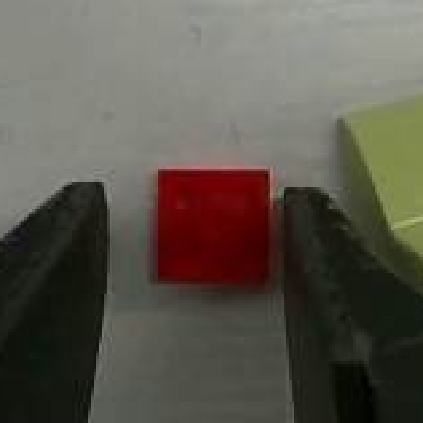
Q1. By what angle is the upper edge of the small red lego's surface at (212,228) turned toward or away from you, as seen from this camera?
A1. 5° toward

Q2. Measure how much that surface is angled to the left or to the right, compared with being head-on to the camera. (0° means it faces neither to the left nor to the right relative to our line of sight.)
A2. 0°

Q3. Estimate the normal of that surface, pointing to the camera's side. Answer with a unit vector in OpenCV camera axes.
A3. [0.00, 0.08, -1.00]

